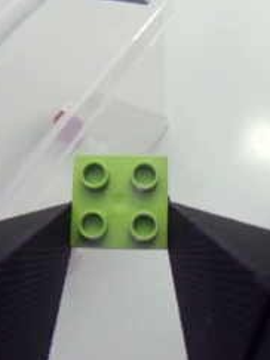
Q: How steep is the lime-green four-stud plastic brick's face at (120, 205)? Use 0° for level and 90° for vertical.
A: 23 deg.
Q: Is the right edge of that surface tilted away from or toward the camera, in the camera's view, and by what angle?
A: Toward by 3 deg.
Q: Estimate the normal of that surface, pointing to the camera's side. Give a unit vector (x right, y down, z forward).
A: [-0.02, -0.14, -0.99]
